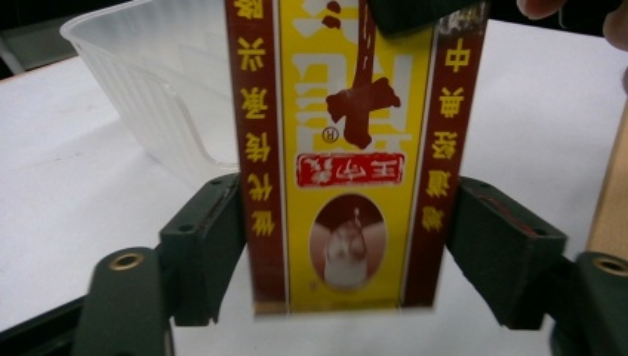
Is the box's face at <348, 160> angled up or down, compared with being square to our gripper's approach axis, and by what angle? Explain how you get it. Normal (right, down, forward): x=0.04, y=0.33, z=-0.94
Fingers: x=0.00, y=-0.30, z=0.95
Result: 2 degrees down
